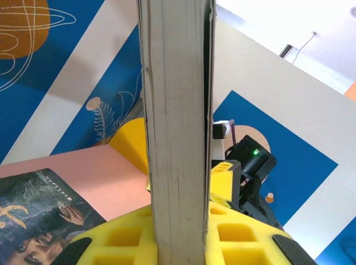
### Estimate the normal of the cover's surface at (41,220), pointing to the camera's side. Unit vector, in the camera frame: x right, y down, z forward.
(0.66, -0.74, -0.13)

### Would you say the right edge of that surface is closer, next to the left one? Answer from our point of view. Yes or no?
No.

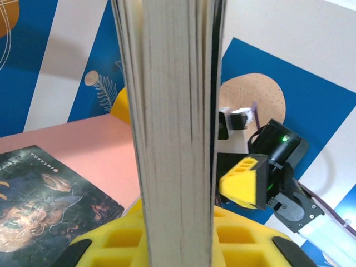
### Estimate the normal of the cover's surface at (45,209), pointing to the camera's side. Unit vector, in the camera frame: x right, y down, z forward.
(0.51, -0.80, -0.31)

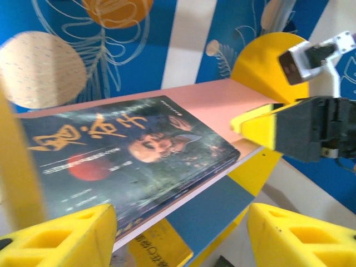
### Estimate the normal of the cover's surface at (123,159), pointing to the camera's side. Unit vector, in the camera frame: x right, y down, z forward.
(0.26, -0.79, -0.55)

